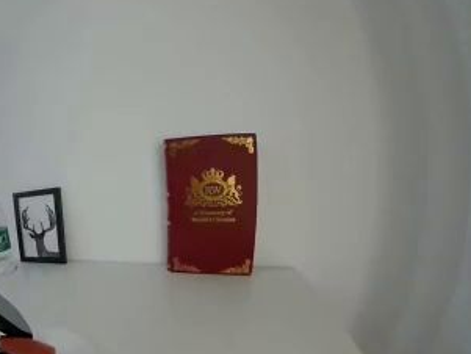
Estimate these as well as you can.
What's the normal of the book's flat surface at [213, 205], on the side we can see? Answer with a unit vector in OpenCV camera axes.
(0.15, 0.01, -0.99)
